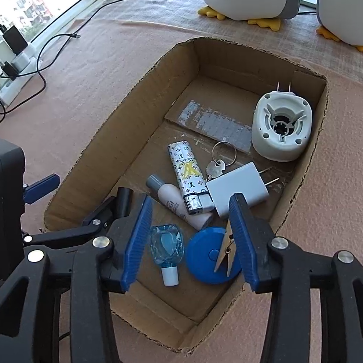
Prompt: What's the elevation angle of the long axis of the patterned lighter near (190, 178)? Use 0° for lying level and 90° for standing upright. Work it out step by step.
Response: Ends: upper (176, 141); lower (203, 214)
Axis, lower to upper (right, down, forward): [-0.25, -0.78, 0.57]
Up: [-0.22, -0.32, -0.92]
Result: 13°

